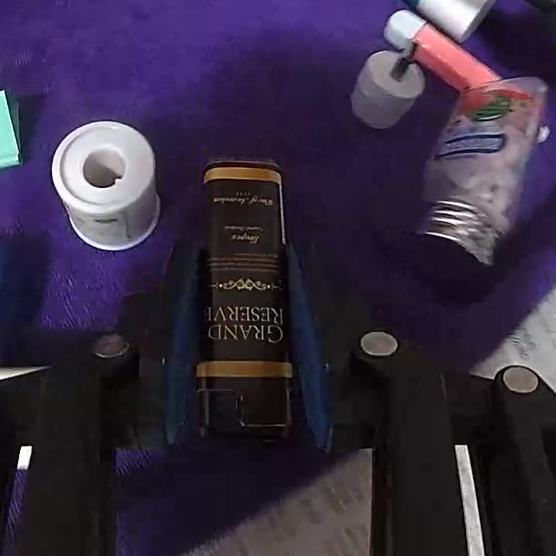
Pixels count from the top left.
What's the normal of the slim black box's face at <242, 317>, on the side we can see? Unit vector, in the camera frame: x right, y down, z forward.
(0.15, -0.34, -0.93)
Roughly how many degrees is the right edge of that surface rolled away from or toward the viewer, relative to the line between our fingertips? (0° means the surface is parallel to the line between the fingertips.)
4 deg away from the viewer
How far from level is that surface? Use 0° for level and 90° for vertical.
5 deg
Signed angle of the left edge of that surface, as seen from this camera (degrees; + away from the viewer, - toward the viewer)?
-5
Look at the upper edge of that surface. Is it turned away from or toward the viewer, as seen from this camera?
away from the viewer
